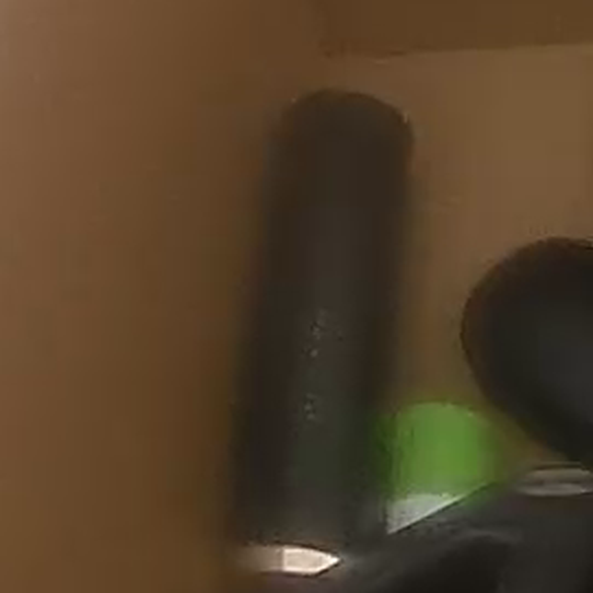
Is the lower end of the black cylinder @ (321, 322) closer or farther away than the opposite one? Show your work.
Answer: Ends: lower (309, 553); upper (346, 90)
Axis, upper to lower (right, down, forward): (-0.11, 0.87, -0.48)
Result: Closer.
